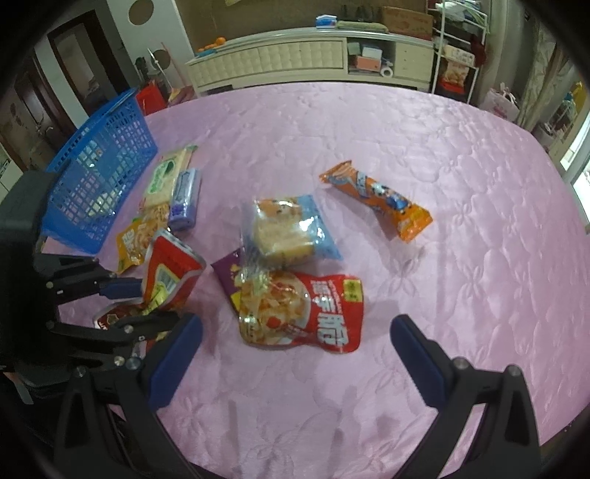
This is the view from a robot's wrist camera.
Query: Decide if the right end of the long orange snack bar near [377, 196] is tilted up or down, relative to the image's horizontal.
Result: Down
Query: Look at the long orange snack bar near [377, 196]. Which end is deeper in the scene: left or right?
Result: The left end
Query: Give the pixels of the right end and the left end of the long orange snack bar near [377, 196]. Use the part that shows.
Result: [425, 232] and [326, 165]
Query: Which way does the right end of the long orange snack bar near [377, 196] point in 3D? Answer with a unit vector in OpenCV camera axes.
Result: [0.58, 0.58, -0.56]
